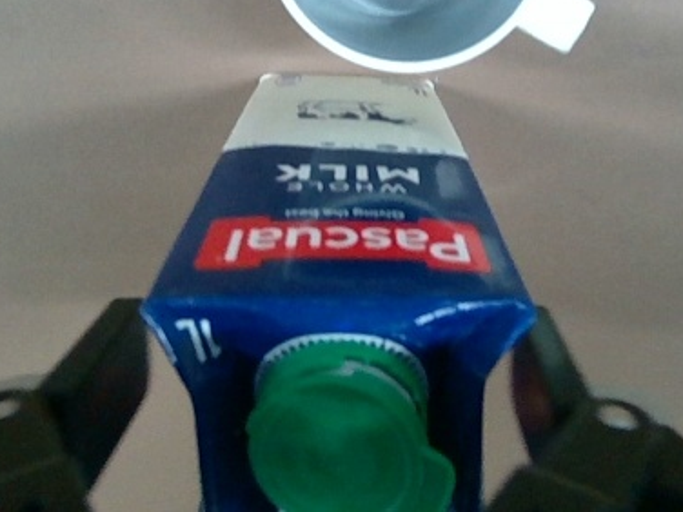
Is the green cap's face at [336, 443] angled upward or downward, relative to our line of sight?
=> Down.
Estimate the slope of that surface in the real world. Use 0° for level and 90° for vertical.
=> 8 deg.
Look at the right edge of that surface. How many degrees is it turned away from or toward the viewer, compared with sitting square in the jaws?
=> 4 deg toward.
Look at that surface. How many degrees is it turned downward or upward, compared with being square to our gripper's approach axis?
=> 1 deg down.
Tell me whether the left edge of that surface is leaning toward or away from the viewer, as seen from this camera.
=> Away.
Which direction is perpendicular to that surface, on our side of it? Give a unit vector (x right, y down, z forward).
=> [-0.12, 0.35, -0.93]
